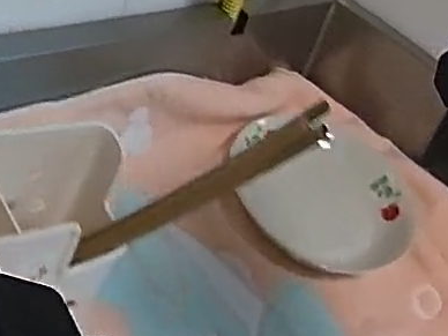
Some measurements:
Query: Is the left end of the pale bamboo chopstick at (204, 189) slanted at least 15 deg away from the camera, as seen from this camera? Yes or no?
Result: Yes.
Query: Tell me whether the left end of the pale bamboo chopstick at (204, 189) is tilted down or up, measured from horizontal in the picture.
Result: Down.
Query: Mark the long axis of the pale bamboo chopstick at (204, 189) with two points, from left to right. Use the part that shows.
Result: (70, 256) and (332, 114)
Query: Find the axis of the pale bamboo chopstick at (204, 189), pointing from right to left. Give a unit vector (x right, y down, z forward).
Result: x=-0.74, y=0.39, z=0.56
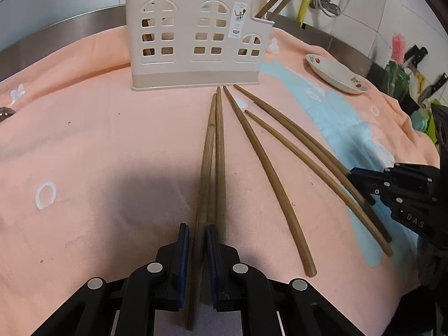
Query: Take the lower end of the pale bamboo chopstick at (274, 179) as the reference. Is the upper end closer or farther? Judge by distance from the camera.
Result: Farther.
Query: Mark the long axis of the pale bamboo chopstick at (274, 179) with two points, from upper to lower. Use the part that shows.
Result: (222, 87) and (312, 277)
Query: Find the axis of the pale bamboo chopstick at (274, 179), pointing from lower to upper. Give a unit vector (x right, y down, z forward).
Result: x=-0.28, y=-0.78, z=0.56
